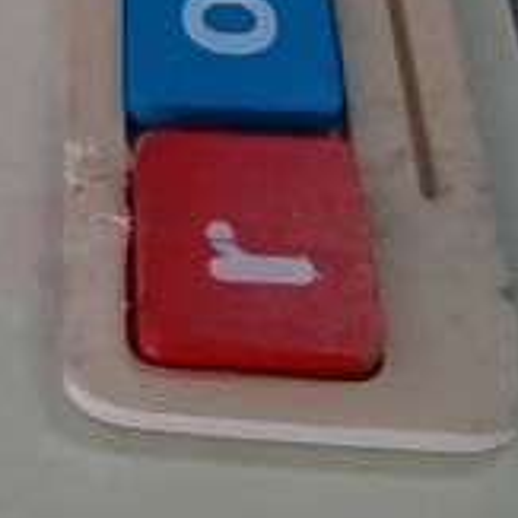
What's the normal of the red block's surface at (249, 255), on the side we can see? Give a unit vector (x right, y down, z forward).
x=0.18, y=-0.37, z=-0.91

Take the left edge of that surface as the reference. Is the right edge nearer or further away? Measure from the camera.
Further away.

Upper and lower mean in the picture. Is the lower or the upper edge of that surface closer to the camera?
Lower.

